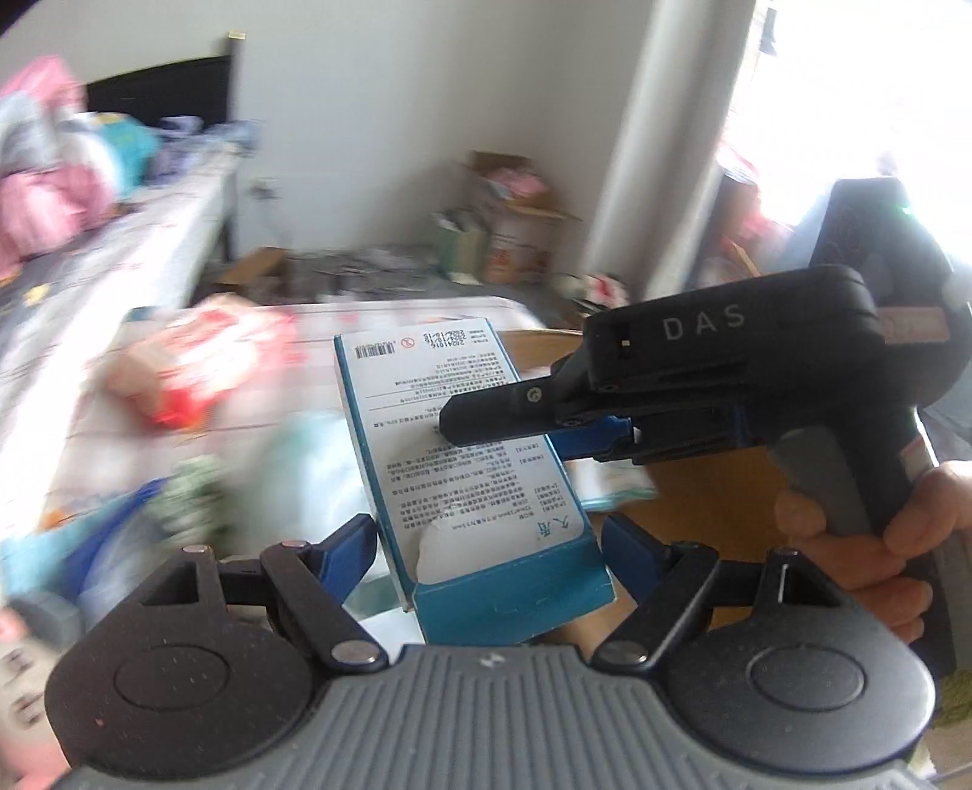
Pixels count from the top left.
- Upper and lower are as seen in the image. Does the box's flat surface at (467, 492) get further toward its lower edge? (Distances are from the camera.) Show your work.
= Normal (right, down, forward): (0.16, -0.51, -0.84)
Result: No.
